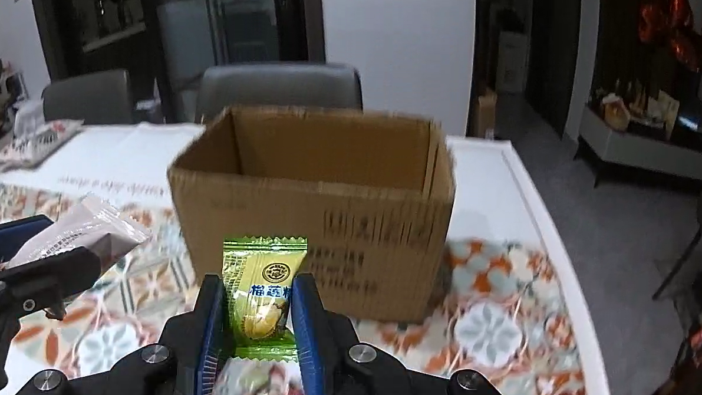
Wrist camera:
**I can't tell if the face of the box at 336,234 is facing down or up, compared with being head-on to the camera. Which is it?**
Down

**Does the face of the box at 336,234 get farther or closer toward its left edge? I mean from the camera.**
Farther

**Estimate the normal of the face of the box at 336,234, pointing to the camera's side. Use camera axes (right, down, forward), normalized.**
x=-0.14, y=0.58, z=-0.80

